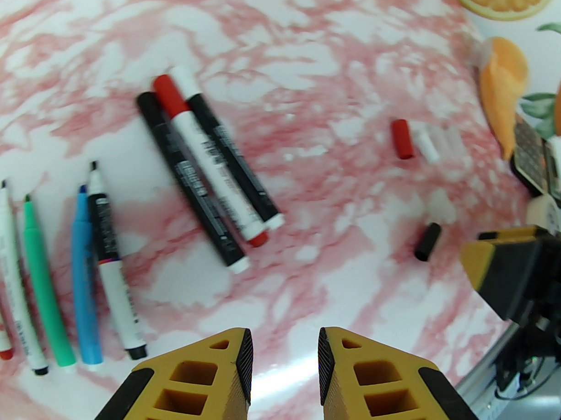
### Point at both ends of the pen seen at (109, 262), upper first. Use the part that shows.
(94, 161) and (139, 358)

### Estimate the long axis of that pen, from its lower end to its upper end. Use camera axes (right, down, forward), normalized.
[-0.29, -0.95, 0.13]

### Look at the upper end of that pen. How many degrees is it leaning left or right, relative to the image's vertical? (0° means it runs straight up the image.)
Left by 13 deg.

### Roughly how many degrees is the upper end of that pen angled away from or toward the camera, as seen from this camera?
Away from the camera by 6 deg.

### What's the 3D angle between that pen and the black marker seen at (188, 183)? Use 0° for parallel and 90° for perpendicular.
17 deg.

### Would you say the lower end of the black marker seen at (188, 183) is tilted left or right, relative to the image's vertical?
Right.

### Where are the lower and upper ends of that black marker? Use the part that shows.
(242, 271) and (141, 93)

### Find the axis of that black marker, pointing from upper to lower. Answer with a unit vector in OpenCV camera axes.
[0.54, 0.84, -0.01]

